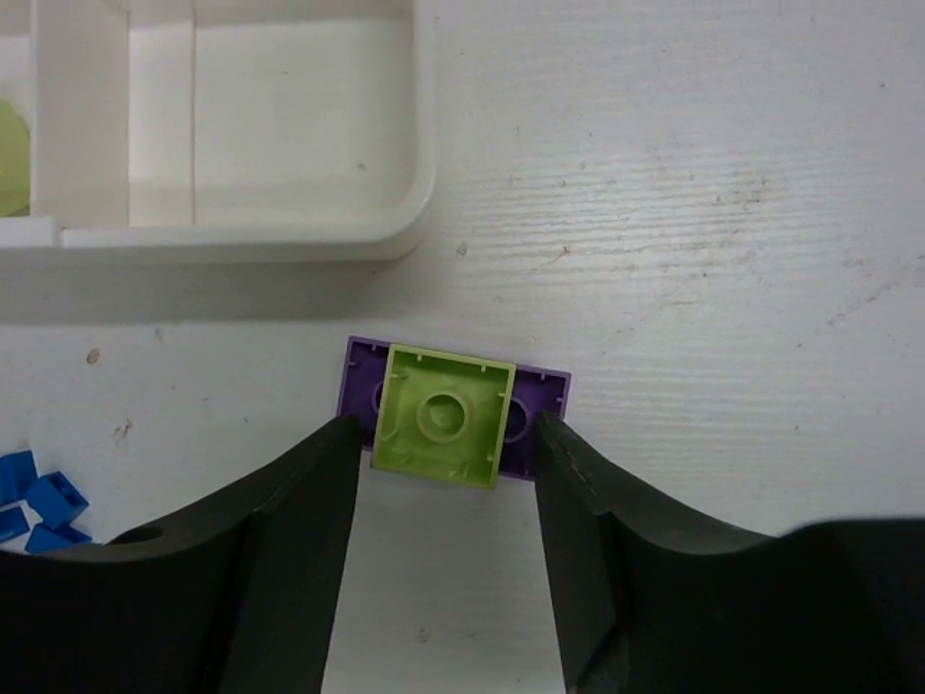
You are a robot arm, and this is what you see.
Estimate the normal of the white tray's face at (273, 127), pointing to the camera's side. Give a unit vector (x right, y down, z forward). x=-0.04, y=0.00, z=-1.00
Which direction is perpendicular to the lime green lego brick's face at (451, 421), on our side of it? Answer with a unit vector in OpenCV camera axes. x=-0.09, y=-0.02, z=-1.00
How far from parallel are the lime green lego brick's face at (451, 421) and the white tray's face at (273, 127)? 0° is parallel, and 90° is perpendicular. 3 degrees
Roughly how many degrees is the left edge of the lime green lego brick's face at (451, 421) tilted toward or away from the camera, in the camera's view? 6 degrees away from the camera
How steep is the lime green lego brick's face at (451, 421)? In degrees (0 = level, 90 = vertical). 2 degrees
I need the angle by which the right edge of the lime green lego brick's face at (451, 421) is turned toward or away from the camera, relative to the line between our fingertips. 4 degrees toward the camera
